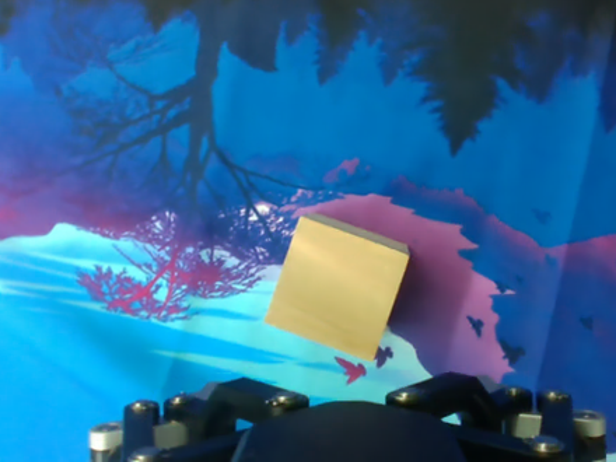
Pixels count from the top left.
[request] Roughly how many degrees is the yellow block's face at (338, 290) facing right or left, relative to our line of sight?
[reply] left by 7°
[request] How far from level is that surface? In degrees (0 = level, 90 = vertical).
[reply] 3°
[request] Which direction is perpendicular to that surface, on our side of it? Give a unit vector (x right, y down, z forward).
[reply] x=-0.17, y=0.01, z=-0.98
